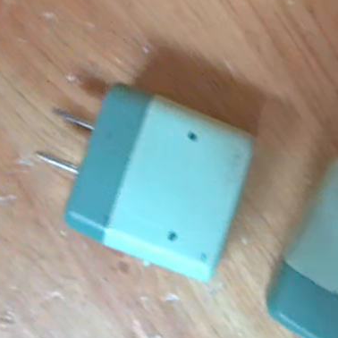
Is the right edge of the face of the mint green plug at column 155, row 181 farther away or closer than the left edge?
closer
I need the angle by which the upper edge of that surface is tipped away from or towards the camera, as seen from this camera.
towards the camera by 2°
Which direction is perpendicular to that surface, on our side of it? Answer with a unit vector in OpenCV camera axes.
[-0.13, 0.03, -0.99]
